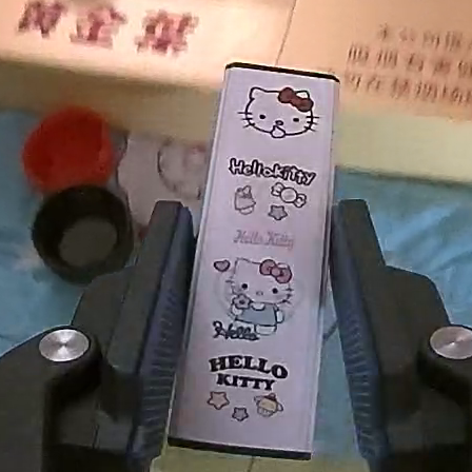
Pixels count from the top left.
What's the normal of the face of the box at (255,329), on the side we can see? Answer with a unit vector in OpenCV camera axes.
(0.09, -0.25, -0.96)

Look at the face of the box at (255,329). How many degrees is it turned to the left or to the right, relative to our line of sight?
7 deg to the right.

